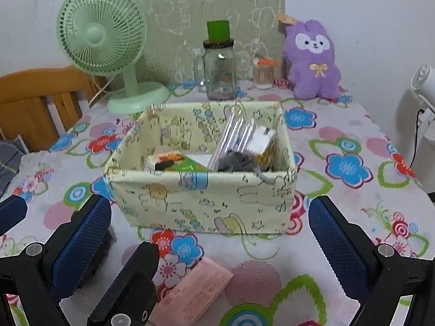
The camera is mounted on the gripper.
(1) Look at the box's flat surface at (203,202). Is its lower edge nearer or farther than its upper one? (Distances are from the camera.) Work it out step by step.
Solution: Normal (right, down, forward): (-0.07, 0.64, -0.76)
Result: Farther
